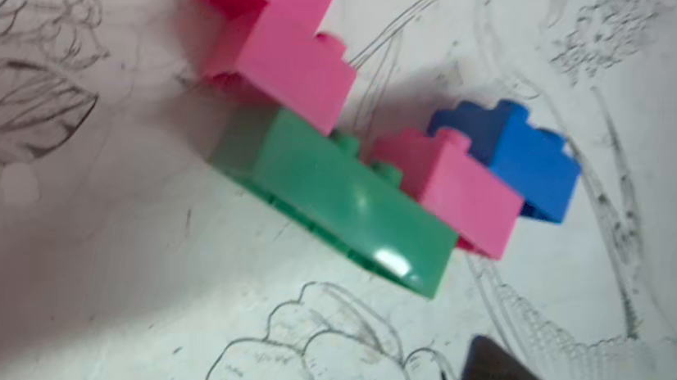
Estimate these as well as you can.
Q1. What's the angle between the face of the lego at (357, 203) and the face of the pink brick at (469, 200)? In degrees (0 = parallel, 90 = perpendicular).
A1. 2°.

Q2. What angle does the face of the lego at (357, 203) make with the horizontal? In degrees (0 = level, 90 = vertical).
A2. 1°.

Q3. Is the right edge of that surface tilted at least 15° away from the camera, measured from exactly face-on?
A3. Yes.

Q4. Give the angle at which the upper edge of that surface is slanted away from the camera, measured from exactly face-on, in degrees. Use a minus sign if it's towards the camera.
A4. -8

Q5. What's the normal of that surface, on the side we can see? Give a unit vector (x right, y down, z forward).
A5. [0.51, 0.10, -0.85]

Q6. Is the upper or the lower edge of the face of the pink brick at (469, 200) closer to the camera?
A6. Upper.

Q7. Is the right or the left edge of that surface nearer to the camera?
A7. Left.

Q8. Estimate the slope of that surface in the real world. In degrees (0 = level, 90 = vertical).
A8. 2°.

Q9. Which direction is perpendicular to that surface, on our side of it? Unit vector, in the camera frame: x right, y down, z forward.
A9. [0.52, 0.13, -0.84]

